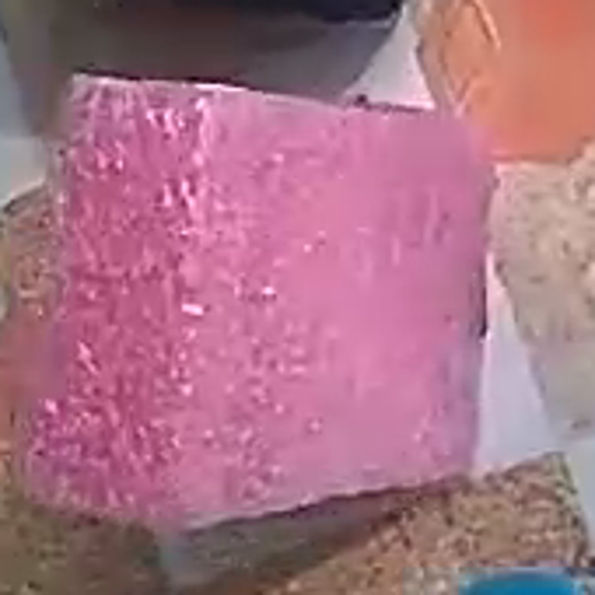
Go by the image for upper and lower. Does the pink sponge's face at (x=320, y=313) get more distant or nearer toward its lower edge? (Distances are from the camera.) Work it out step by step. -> Normal (right, down, forward): x=0.84, y=0.12, z=-0.53
Result: more distant
